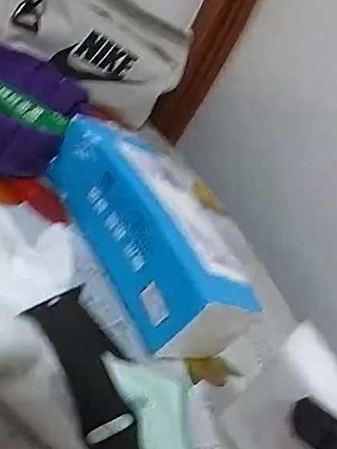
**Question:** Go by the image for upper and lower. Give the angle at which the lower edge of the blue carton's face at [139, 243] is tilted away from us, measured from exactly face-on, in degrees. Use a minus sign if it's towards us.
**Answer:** -5

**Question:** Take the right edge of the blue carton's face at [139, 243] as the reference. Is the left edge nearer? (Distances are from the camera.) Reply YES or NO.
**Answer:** NO

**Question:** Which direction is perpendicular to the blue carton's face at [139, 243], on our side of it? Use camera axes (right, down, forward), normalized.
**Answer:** [-0.60, -0.10, -0.79]

